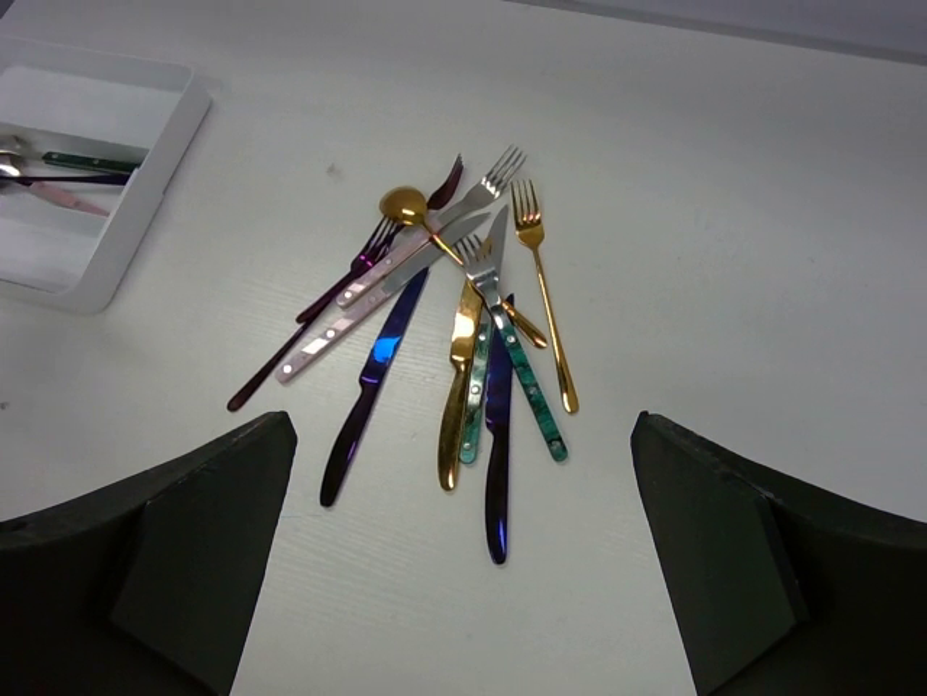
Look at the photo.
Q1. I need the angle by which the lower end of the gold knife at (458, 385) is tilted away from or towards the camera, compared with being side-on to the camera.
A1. Towards the camera by 16 degrees

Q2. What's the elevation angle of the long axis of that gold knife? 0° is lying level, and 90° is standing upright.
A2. 1 degree

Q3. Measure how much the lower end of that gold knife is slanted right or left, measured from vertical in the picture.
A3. Left by 8 degrees

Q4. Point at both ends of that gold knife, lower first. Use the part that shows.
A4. (443, 490) and (472, 283)

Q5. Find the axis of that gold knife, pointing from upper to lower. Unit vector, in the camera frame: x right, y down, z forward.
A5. x=-0.13, y=0.94, z=-0.32

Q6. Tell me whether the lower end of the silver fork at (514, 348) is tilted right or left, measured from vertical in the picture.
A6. Right

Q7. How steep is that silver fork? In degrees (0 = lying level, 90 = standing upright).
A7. 1 degree

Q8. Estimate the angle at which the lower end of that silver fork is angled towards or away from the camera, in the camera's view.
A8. Towards the camera by 21 degrees

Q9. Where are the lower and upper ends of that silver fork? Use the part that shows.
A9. (563, 461) and (466, 237)

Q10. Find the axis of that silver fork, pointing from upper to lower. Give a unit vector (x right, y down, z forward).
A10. x=0.34, y=0.86, z=-0.37

